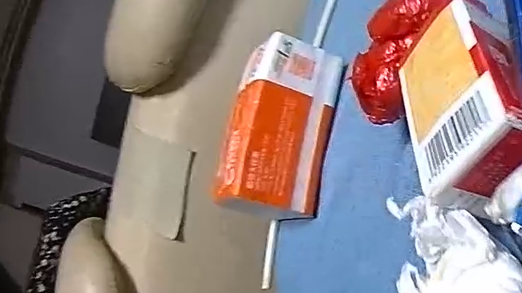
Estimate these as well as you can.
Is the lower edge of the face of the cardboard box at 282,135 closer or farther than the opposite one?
Closer.
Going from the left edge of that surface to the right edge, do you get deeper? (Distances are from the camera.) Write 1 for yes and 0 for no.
1
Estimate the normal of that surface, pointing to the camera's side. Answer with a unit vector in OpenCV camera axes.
x=0.25, y=-0.14, z=-0.96
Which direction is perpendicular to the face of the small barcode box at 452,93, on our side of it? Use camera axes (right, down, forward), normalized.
x=-0.92, y=-0.28, z=-0.26
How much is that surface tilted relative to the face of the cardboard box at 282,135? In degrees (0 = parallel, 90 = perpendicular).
87 deg.
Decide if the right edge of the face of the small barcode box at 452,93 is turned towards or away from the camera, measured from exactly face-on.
Towards the camera.
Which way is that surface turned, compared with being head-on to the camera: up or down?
Up.
